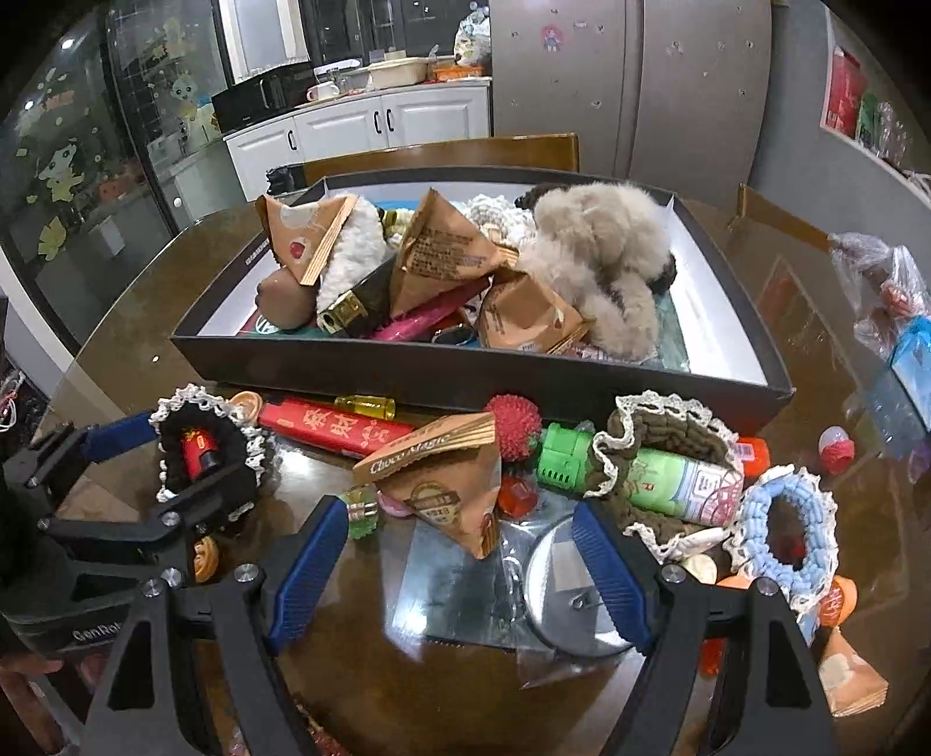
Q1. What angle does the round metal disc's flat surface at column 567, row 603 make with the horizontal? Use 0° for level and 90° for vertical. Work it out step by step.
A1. Normal (right, down, forward): x=-0.07, y=-0.58, z=-0.81
Up: x=-0.05, y=-0.62, z=-0.78
Result: 3°

